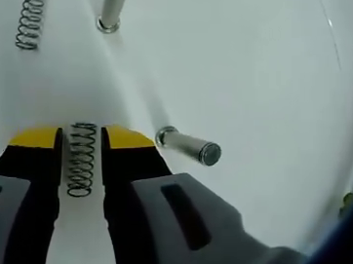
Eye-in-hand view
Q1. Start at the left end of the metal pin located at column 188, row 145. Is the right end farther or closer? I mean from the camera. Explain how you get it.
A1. Ends: right column 220, row 157; left column 157, row 133
Axis, left to right (right, down, forward): x=0.47, y=0.16, z=-0.87
Result: closer

